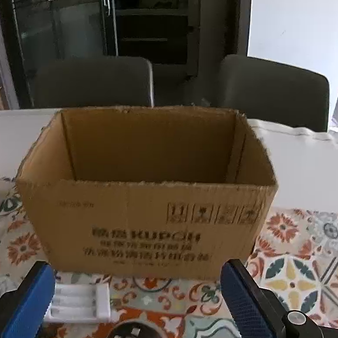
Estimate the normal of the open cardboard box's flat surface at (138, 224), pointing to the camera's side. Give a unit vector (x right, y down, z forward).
x=-0.01, y=0.61, z=-0.79
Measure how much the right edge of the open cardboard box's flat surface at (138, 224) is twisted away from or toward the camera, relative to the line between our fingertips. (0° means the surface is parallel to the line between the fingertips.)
Toward the camera by 6°
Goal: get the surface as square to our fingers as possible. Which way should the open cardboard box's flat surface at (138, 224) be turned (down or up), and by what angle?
Turn it up by 28°
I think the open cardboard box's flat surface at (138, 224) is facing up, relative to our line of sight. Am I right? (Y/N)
N
